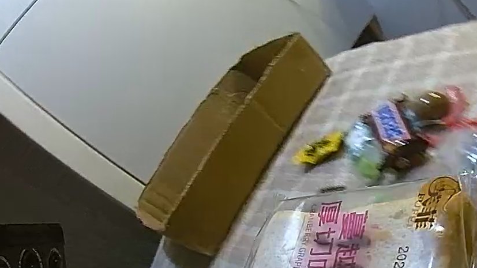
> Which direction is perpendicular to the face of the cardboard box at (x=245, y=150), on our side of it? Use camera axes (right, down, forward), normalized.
x=0.48, y=0.01, z=-0.88
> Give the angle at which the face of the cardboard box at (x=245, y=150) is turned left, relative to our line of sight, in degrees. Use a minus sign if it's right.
-30
